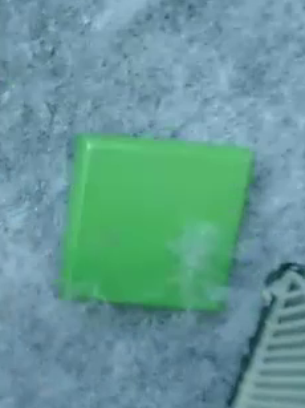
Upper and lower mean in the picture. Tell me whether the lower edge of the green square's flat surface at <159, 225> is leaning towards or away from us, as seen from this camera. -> Away.
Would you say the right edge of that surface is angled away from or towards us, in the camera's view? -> Away.
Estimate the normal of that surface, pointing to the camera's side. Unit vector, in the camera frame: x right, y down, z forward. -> [0.24, 0.32, -0.92]
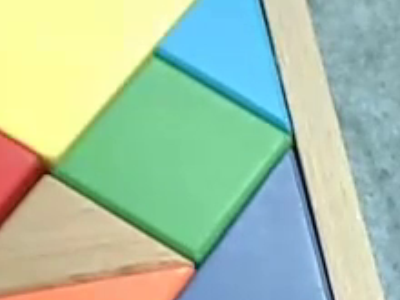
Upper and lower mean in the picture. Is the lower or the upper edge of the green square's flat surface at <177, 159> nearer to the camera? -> Lower.
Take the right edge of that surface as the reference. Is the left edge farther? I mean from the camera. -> Yes.
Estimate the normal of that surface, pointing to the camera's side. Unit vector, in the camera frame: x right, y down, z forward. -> [-0.10, -0.56, -0.83]
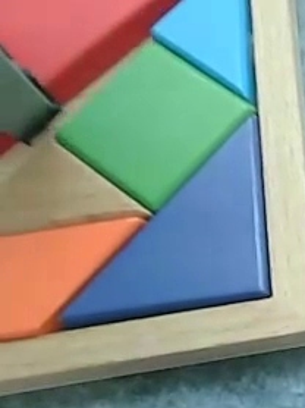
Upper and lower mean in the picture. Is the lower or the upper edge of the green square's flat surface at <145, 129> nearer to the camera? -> Lower.
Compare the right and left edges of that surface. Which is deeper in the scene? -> Left.
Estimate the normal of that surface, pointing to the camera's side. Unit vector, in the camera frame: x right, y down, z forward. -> [-0.44, -0.44, -0.78]
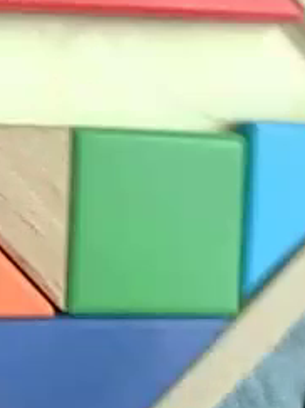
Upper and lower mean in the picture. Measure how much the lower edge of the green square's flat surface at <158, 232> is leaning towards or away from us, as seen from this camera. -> 7° away.
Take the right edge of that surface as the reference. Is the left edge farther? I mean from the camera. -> No.
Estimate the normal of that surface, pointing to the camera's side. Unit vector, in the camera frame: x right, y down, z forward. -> [0.35, 0.08, -0.93]
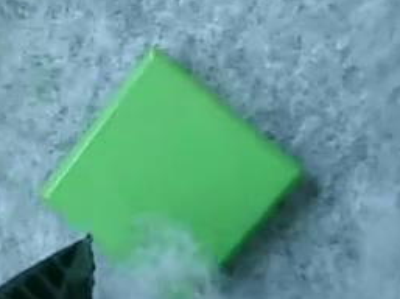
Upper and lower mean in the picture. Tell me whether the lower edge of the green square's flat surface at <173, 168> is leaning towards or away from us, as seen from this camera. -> Away.
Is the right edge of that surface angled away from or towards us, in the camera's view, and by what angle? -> 2° towards.
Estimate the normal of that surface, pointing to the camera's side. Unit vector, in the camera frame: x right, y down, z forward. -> [0.00, 0.14, -0.99]
